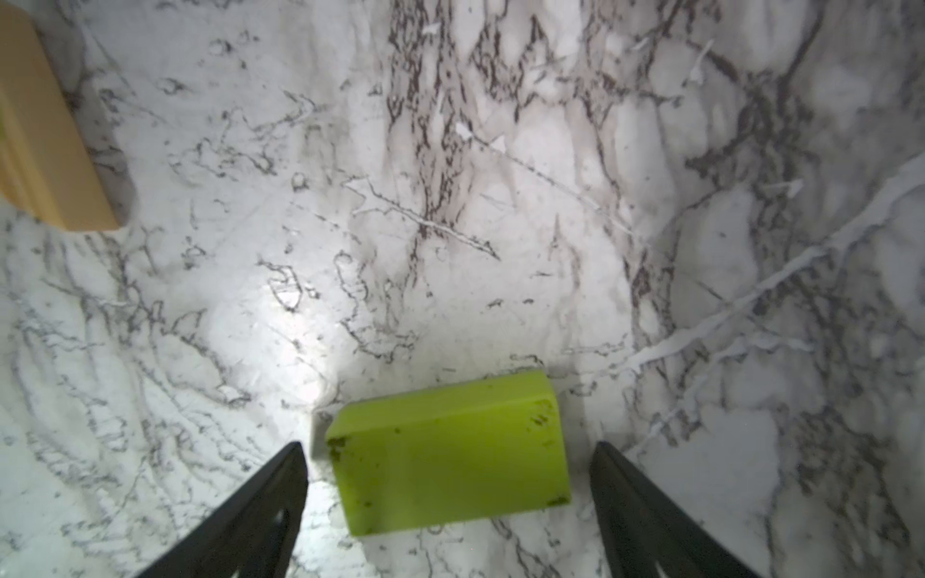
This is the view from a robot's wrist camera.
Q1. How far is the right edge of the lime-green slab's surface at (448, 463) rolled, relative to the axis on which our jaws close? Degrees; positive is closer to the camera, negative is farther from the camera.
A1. 3

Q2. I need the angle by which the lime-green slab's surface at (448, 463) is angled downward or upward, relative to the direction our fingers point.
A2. 18 degrees up

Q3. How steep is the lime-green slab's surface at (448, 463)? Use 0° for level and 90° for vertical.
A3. 0 degrees

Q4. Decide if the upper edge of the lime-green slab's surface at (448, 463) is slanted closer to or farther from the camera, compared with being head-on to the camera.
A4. Closer

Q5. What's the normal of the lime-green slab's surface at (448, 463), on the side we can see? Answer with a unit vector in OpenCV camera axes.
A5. [0.00, 0.19, -0.98]

